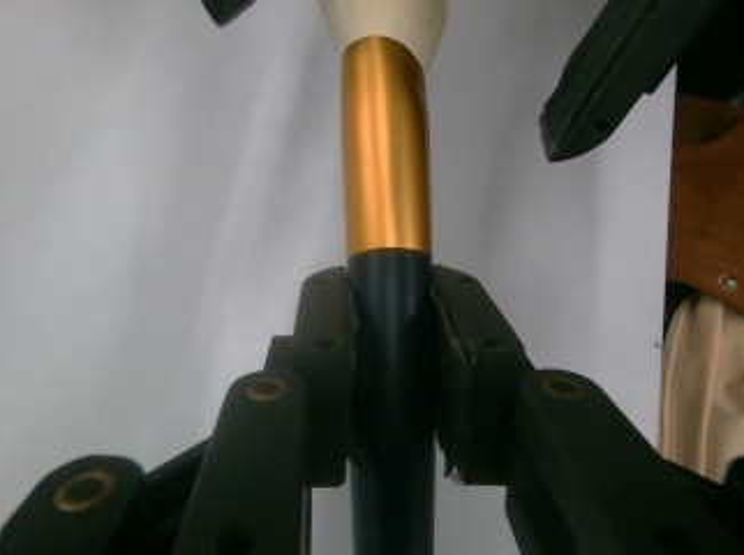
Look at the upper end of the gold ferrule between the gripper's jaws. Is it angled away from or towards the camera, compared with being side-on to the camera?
Away.
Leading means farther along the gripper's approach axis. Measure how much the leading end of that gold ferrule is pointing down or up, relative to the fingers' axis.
62° up.
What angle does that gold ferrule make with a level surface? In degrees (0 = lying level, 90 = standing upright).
6°.
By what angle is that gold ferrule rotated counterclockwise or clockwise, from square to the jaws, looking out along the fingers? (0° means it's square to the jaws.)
2° counterclockwise.
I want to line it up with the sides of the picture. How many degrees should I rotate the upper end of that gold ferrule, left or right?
Turn it 3° right.
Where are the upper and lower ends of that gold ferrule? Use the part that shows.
x=378, y=36 and x=389, y=255
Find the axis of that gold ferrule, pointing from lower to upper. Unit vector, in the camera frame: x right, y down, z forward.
[-0.04, -0.98, 0.19]
